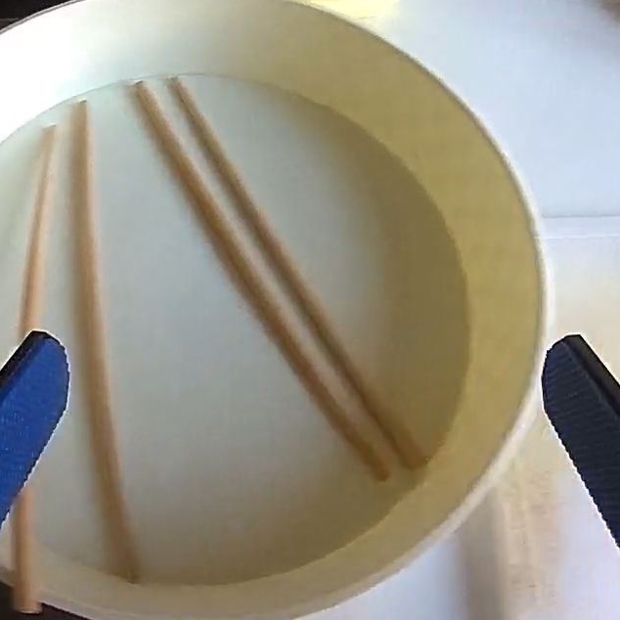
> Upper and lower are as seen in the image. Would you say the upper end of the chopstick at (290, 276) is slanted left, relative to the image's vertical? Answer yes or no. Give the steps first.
Ends: upper (172, 78); lower (415, 470)
Result: Yes.
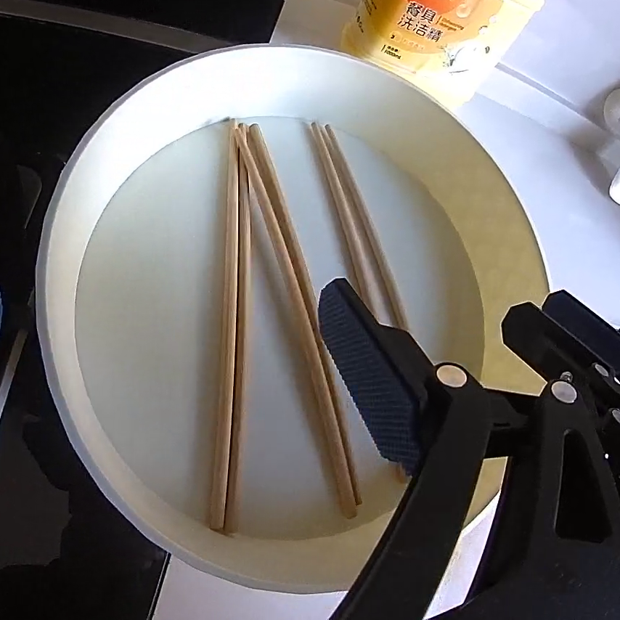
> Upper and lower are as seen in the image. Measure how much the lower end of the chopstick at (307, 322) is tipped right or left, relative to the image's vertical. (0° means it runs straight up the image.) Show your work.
Ends: lower (352, 517); upper (246, 127)
Result: 15 deg right.
